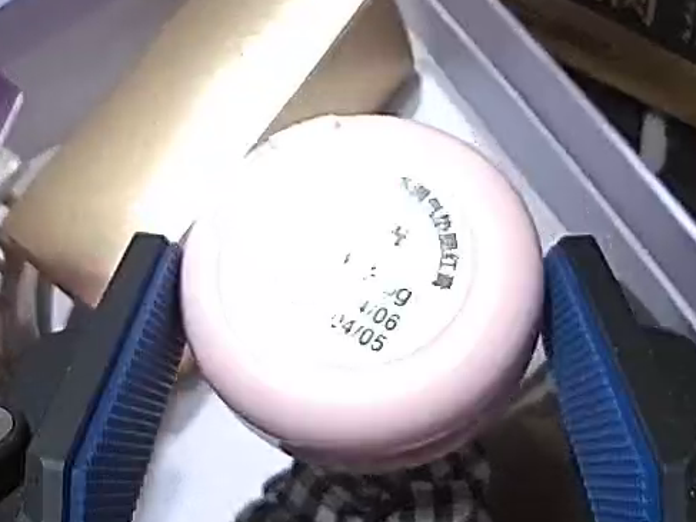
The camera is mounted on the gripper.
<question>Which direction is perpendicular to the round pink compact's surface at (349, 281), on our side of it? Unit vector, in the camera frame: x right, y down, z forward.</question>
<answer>(-0.11, -0.39, -0.92)</answer>
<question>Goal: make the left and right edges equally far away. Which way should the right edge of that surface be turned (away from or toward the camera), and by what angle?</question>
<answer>Turn it away from the camera by 7 degrees</answer>
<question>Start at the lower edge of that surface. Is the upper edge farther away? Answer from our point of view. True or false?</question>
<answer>True</answer>
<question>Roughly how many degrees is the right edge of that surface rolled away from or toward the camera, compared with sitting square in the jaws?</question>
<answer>Toward by 5 degrees</answer>
